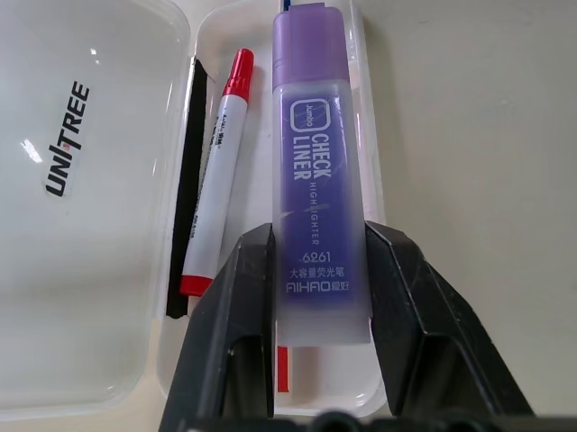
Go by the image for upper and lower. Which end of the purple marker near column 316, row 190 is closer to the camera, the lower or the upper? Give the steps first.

Ends: lower column 324, row 364; upper column 307, row 3
Axis, upper to lower (right, down, forward): (0.02, 0.96, -0.28)
Result: lower

